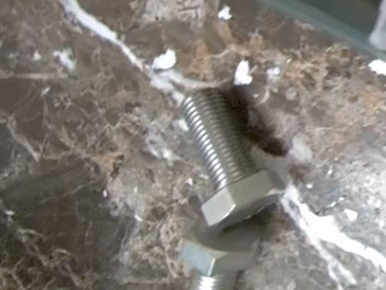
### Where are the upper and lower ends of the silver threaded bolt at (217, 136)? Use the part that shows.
(197, 90) and (237, 181)

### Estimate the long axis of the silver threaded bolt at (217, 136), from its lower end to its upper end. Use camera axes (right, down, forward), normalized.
[-0.35, -0.86, 0.38]

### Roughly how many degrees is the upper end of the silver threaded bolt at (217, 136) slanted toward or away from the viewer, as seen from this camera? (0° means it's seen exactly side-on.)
22° away

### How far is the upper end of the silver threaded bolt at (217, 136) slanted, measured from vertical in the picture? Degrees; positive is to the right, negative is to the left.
-23

